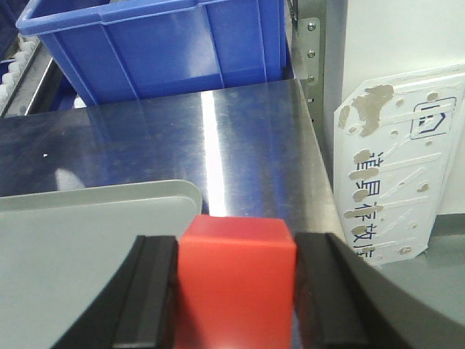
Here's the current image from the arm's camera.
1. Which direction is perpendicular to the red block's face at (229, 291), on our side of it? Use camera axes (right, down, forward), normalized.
x=0.02, y=0.16, z=-0.99
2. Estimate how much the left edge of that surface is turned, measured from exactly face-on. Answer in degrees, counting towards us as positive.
1
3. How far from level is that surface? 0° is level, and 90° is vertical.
57°.
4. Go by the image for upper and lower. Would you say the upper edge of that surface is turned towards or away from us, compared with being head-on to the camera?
Towards us.
